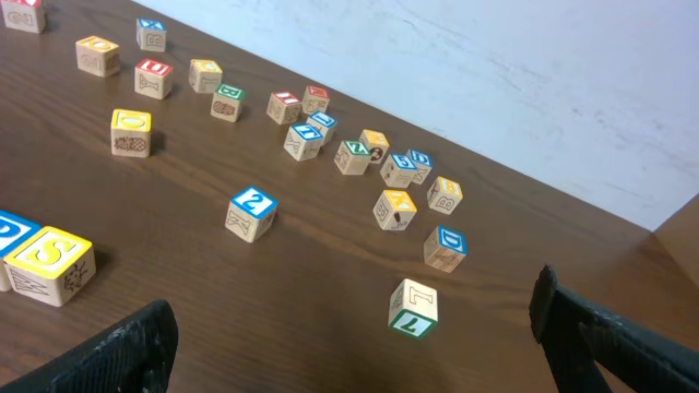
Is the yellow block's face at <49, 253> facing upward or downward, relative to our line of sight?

Upward

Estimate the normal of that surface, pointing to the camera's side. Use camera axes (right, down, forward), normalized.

[0.36, -0.71, -0.60]

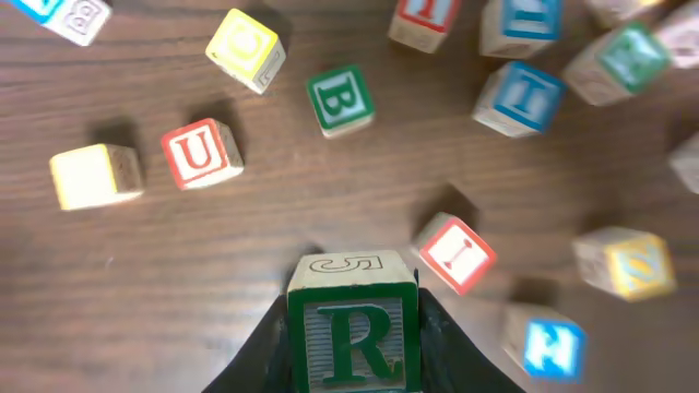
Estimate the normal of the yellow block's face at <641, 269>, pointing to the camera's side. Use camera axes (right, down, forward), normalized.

[0.00, 0.04, -1.00]

